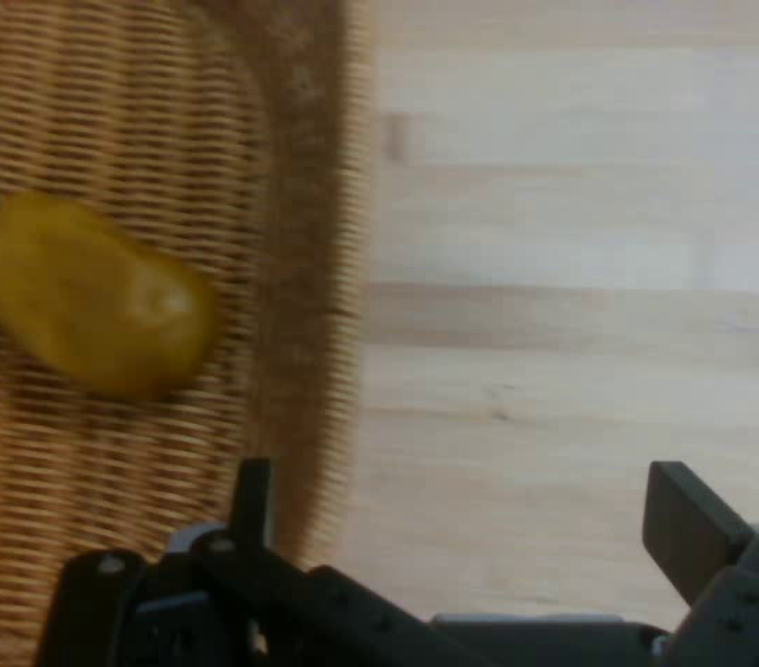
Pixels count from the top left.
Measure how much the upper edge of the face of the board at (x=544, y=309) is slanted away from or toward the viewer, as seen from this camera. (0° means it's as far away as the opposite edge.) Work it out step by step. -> Normal (right, down, forward): (-0.05, -0.18, -0.98)
Result: 12 degrees away
